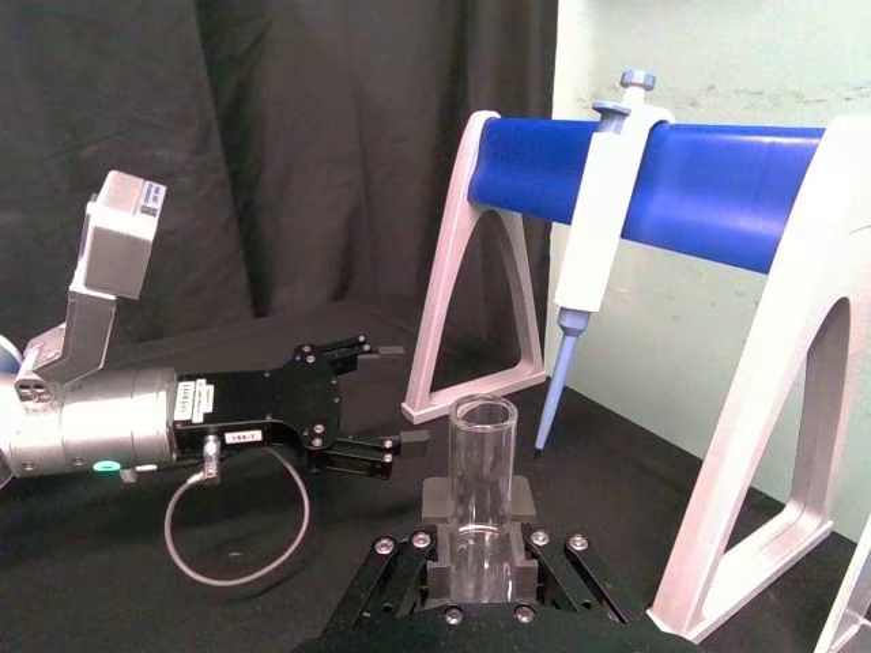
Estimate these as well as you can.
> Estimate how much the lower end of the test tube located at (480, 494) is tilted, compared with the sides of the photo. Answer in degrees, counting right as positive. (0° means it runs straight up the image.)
-2
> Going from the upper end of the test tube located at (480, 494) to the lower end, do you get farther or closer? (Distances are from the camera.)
Farther
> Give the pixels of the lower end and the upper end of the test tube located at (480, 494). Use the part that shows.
(477, 603) and (483, 395)
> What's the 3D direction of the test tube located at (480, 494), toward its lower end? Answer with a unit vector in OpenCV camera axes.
x=-0.01, y=0.99, z=0.14
